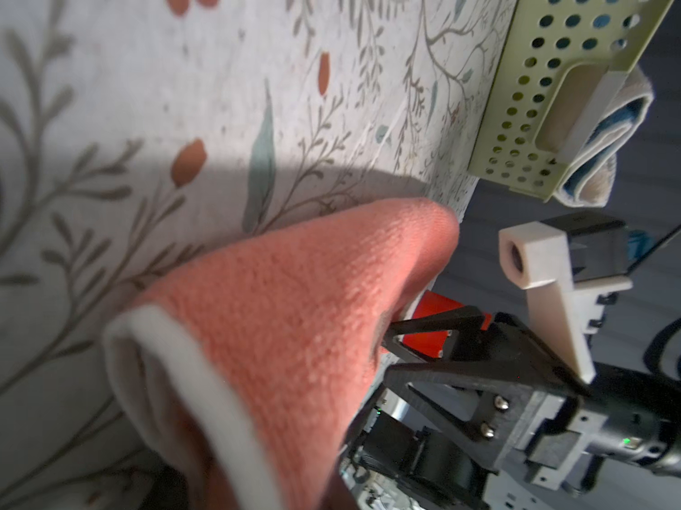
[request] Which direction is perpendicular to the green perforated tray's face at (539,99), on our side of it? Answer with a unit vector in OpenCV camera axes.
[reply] (-0.58, 0.72, -0.39)
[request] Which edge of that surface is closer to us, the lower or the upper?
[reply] The upper edge.
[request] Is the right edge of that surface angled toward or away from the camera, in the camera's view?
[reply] Toward the camera.
